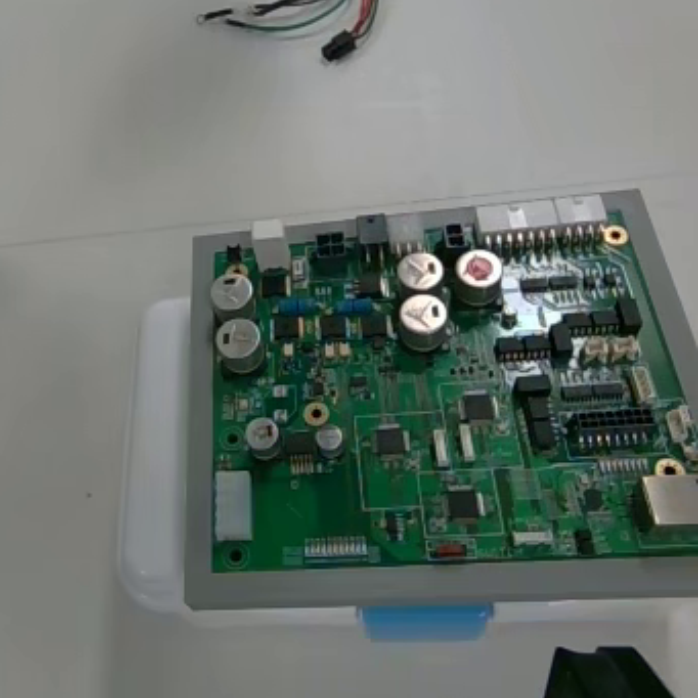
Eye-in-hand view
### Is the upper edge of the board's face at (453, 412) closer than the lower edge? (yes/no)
no

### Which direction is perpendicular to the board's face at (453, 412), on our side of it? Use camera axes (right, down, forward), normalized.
x=-0.05, y=-0.45, z=-0.89

